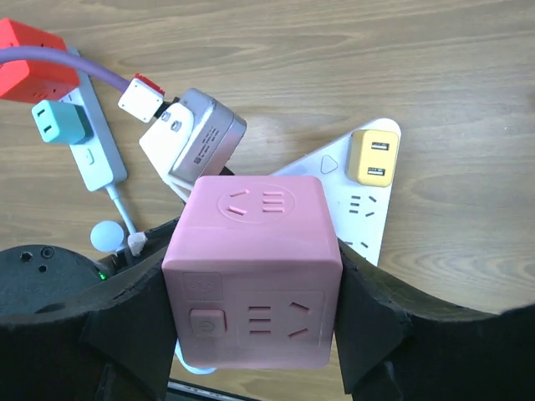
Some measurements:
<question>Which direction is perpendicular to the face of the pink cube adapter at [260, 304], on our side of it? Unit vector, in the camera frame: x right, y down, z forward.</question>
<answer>x=-0.03, y=0.44, z=-0.90</answer>
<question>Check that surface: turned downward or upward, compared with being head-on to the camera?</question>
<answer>down</answer>
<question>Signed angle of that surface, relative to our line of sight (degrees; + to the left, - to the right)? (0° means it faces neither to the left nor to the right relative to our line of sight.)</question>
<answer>3</answer>
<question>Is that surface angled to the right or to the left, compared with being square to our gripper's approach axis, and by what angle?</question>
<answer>left by 1 degree</answer>
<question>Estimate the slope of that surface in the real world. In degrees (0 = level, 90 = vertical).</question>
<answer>25 degrees</answer>
